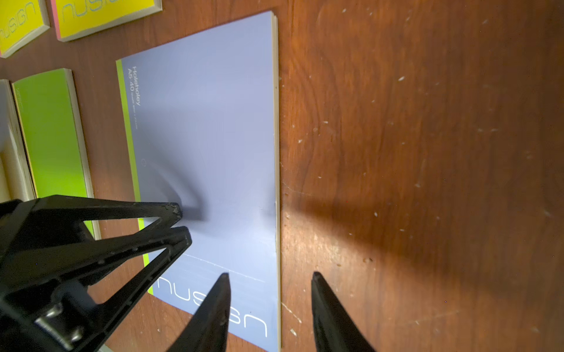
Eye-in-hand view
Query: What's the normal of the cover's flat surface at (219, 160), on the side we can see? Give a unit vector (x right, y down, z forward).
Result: [-0.38, 0.19, -0.90]
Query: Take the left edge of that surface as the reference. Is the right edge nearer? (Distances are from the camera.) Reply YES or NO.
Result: YES
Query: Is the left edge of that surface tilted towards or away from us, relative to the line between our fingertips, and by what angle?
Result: 24° away
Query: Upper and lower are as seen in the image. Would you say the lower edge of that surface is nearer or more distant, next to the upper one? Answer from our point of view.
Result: More distant
